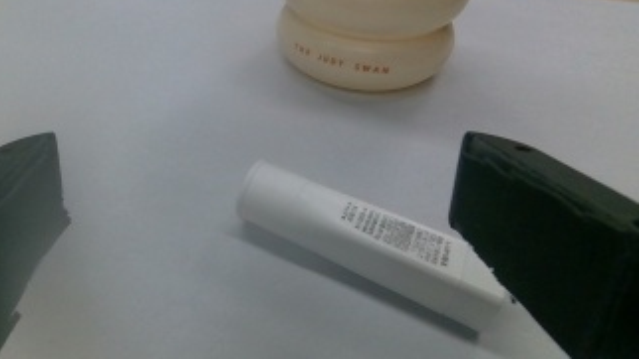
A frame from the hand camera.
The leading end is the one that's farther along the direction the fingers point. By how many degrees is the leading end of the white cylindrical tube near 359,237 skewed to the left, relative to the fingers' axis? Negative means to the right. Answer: 60
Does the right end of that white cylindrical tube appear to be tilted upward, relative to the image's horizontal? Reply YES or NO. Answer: NO
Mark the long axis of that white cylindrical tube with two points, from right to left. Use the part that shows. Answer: 504,302 and 243,185
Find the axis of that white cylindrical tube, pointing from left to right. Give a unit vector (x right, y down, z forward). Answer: x=0.92, y=0.37, z=-0.15
